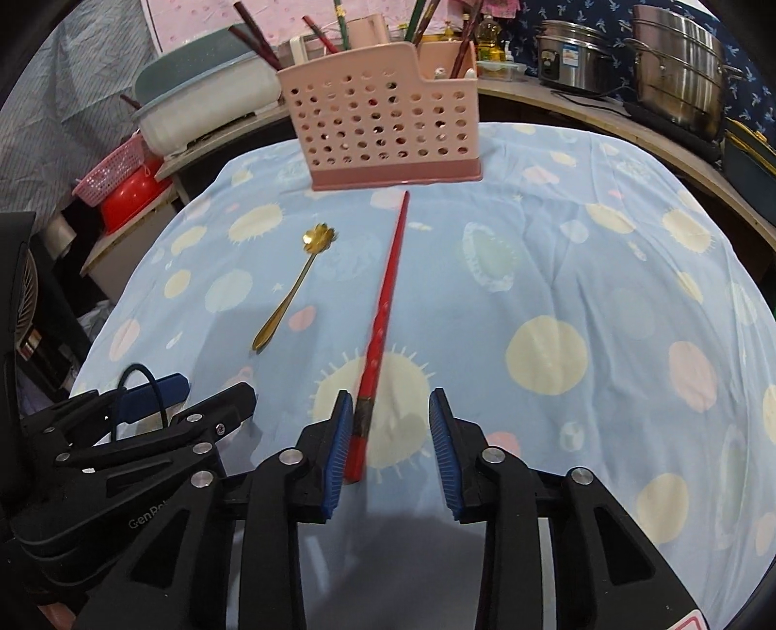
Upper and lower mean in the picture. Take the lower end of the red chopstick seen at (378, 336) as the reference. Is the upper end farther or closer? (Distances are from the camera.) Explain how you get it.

Ends: upper (407, 191); lower (350, 482)
Axis, lower to upper (right, down, forward): (0.14, -0.77, 0.63)
Result: Farther

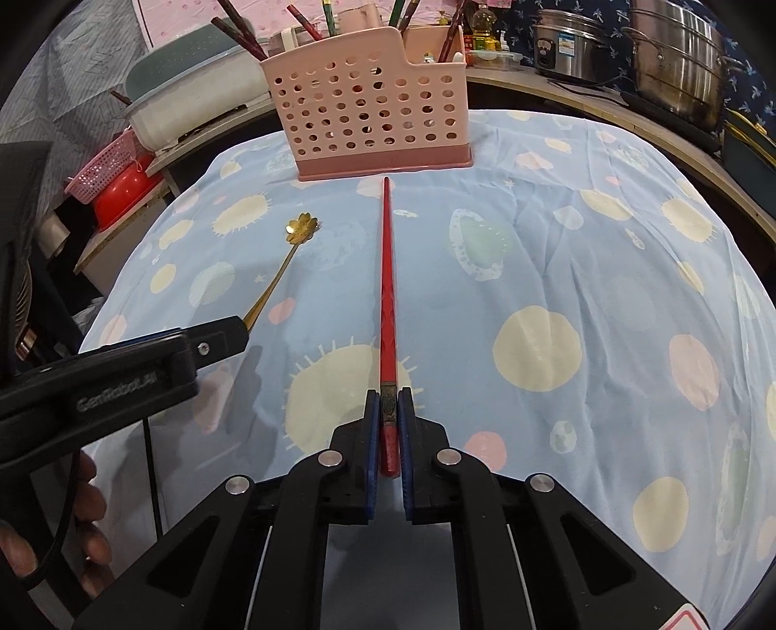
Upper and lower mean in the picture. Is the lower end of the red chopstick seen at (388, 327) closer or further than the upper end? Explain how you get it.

Ends: lower (390, 477); upper (386, 177)
Axis, upper to lower (right, down, forward): (0.01, 0.76, -0.65)
Result: Closer

